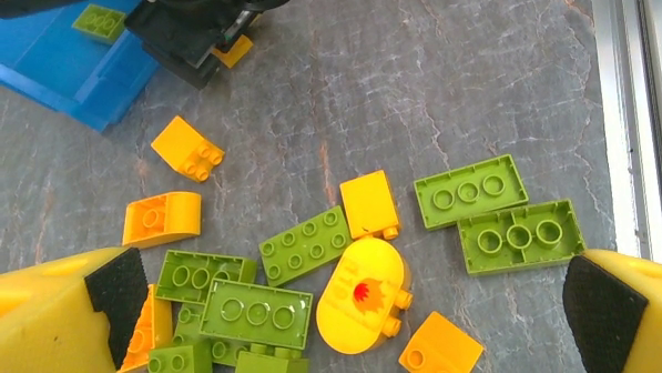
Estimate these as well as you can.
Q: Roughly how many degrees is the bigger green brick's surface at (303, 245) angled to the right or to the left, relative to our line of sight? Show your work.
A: Normal (right, down, forward): (-0.34, -0.29, -0.90)
Result: 23 deg left
